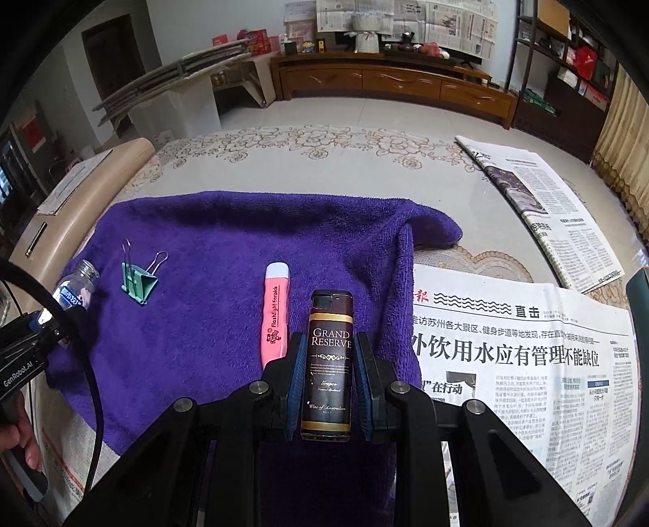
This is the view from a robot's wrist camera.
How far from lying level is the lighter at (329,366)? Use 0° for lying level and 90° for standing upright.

3°

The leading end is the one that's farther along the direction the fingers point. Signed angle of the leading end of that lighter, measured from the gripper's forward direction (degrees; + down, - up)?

-45

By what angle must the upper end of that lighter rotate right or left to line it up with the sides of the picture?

Turn it left by 2°

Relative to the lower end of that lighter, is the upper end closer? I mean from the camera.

No

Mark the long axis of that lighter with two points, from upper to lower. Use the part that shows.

(331,290) and (325,441)

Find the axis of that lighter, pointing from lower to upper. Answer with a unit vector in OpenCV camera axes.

(0.05, -0.83, 0.55)

